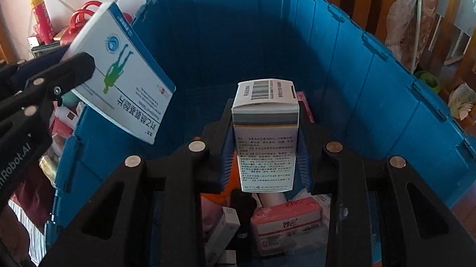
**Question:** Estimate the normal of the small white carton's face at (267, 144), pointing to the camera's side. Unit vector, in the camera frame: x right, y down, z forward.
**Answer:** (-0.09, 0.64, -0.77)

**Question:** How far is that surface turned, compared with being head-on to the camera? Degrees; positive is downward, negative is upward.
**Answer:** 43

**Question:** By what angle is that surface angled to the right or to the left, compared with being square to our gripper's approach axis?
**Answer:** 1° right

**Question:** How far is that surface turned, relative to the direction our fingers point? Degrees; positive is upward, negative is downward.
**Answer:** -3

